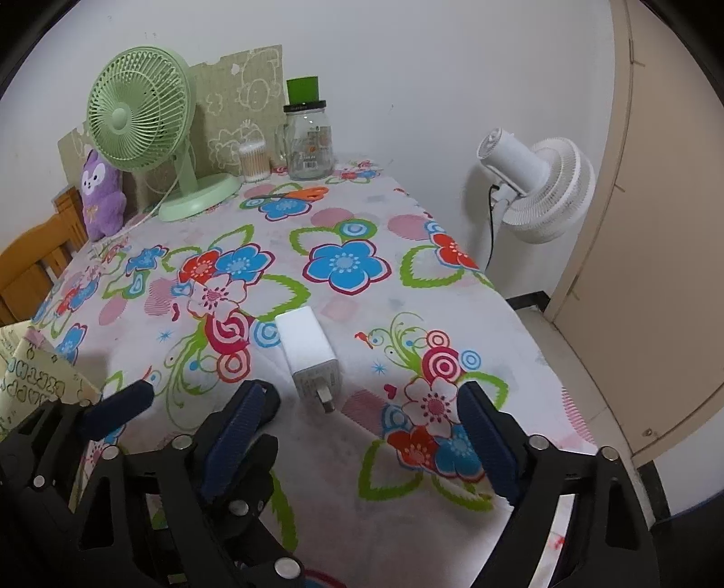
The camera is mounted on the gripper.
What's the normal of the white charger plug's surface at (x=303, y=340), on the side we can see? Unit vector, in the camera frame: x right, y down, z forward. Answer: [-0.05, -0.73, -0.68]
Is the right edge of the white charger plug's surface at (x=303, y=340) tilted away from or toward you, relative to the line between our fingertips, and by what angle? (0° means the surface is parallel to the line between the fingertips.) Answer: 3 deg toward
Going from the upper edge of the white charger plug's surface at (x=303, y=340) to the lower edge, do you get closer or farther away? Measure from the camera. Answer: Closer
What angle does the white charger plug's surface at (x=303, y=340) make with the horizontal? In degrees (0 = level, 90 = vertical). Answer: 1 deg
